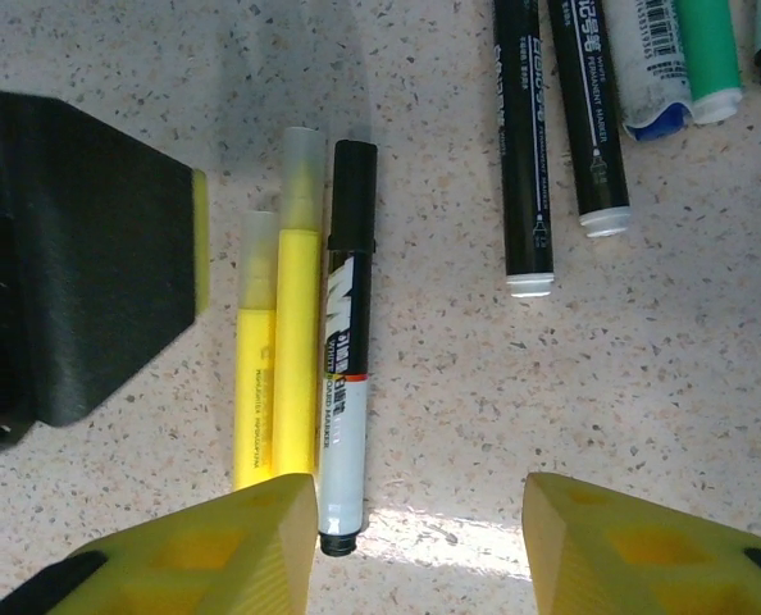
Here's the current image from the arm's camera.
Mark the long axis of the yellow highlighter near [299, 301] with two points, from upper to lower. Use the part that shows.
[306, 128] and [293, 474]

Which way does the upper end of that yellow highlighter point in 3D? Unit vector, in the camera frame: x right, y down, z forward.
x=0.05, y=-1.00, z=-0.05

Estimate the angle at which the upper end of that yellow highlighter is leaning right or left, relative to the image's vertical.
right by 2 deg

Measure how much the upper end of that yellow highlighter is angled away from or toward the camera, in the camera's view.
toward by 3 deg

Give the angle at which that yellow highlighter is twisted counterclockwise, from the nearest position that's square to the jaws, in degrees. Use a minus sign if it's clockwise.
-4

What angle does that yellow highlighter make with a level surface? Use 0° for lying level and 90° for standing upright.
0 deg

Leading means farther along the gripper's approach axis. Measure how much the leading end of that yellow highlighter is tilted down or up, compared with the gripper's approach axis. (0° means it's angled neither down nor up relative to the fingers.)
up by 67 deg

